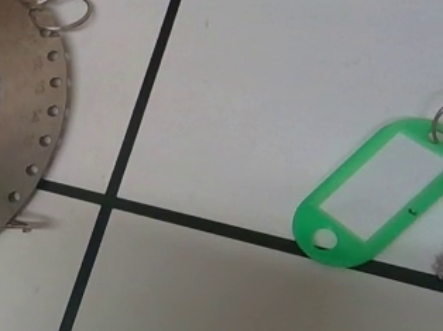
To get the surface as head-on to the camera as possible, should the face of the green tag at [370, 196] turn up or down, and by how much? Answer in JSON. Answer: {"turn": "down", "degrees": 20}
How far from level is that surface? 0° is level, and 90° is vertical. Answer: 4°.
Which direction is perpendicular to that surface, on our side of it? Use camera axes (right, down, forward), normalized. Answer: [-0.13, -0.38, -0.91]
